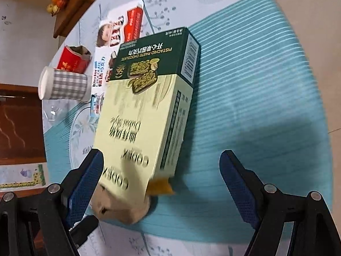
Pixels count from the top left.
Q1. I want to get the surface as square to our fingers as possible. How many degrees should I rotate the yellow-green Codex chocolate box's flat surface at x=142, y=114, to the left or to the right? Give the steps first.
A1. Normal (right, down, forward): (-0.52, -0.10, -0.85)
Fingers: (-0.07, -0.38, 0.92)
Result: turn it 39 degrees right

